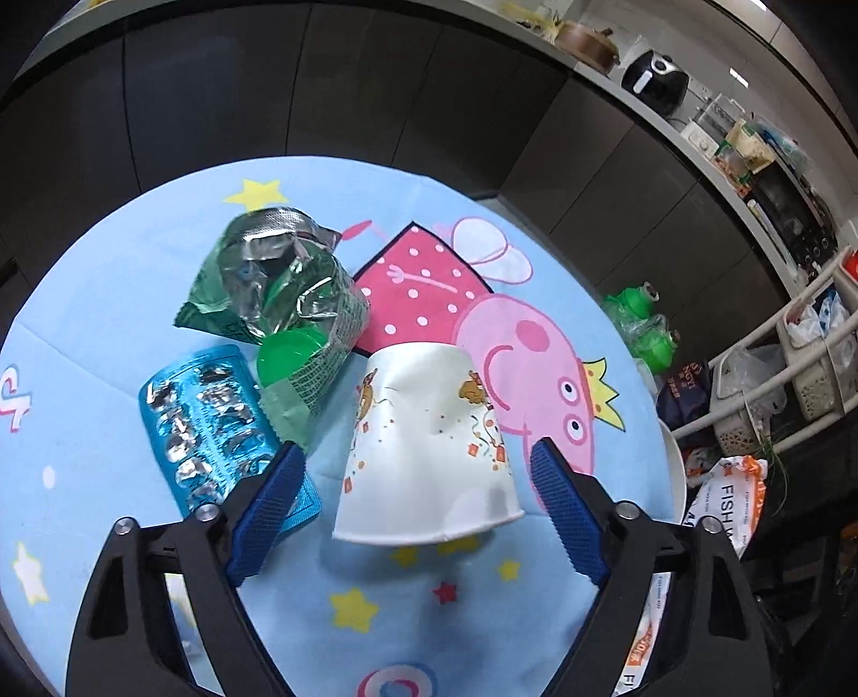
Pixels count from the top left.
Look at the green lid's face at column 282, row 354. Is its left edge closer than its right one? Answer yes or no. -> No.
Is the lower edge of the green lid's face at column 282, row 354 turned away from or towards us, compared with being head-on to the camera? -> Towards us.
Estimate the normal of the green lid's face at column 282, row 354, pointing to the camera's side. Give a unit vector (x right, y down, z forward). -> x=-0.11, y=-0.49, z=-0.87
